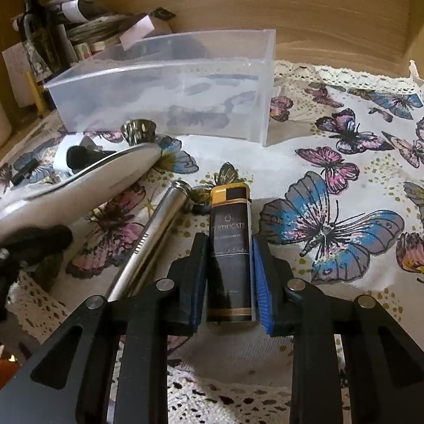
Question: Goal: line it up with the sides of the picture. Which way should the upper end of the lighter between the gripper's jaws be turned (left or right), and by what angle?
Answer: turn it right by 1°

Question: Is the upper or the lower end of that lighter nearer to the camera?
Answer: the lower end

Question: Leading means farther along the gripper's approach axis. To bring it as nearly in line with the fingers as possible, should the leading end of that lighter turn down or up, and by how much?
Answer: turn it down by 37°

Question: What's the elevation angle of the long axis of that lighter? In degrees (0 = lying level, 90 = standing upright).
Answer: 5°

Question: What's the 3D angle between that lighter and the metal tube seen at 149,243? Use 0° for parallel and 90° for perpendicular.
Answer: 20°

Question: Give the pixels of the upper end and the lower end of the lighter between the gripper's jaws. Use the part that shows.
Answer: 228,183 and 230,322

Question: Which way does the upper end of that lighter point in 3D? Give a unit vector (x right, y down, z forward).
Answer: (0.03, -0.86, 0.51)

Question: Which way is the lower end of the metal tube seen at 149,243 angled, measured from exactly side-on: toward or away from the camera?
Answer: toward the camera

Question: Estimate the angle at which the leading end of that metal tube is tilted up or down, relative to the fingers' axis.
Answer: up by 33°

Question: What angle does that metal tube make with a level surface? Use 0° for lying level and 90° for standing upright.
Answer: 1°

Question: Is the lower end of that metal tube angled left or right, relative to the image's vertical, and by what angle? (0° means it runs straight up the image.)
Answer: left by 29°

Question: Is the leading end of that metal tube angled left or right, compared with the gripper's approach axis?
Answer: right

